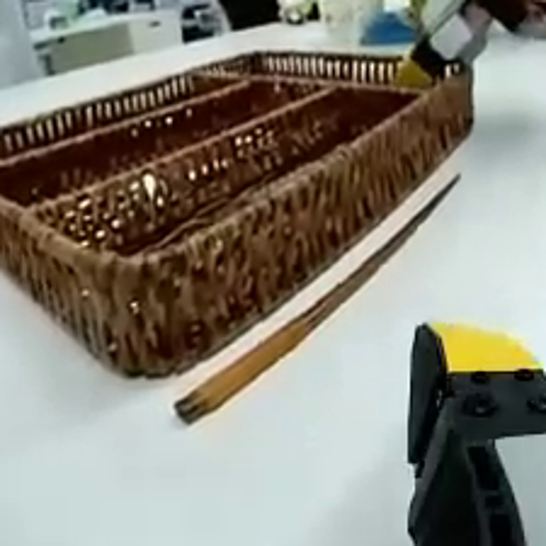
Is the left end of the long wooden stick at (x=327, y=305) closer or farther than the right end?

Closer.

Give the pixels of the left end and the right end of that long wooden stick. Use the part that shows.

(x=178, y=415) and (x=459, y=175)

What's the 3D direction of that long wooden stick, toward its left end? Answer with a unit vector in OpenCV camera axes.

[-0.64, 0.44, -0.63]

